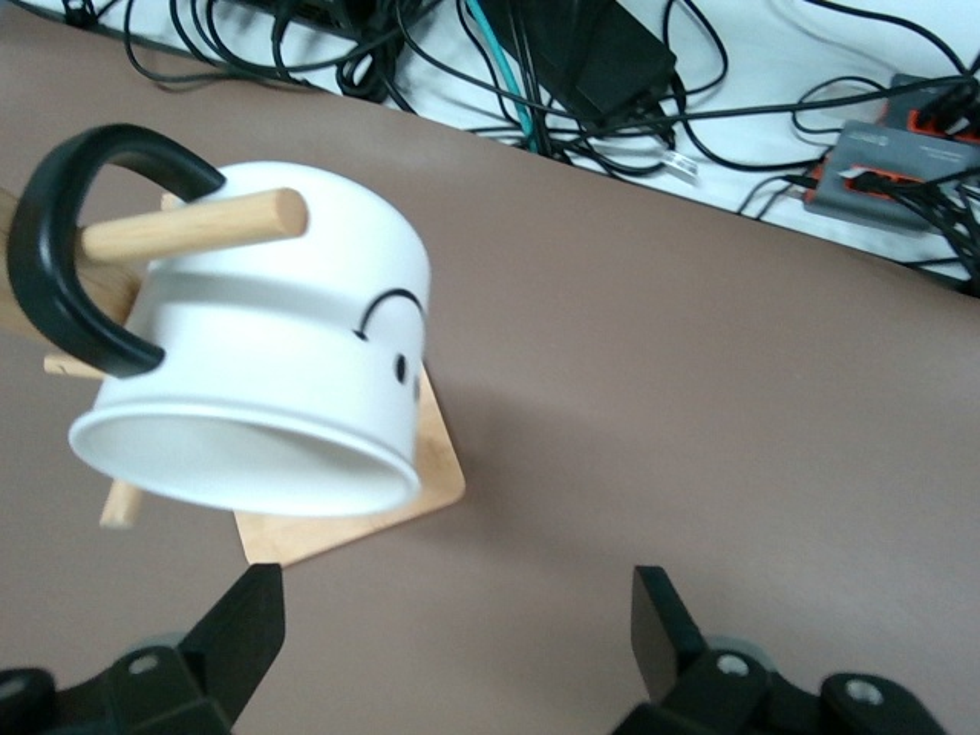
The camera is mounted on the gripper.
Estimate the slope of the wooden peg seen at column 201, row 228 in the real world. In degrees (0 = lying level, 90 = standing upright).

21°

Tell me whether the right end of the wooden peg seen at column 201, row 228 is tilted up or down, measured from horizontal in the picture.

up

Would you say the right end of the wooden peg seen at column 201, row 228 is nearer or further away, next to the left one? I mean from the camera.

nearer

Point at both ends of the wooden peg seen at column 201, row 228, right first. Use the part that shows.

column 307, row 209 and column 81, row 249

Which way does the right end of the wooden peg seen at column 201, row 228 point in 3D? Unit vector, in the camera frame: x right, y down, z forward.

(0.92, -0.04, -0.38)

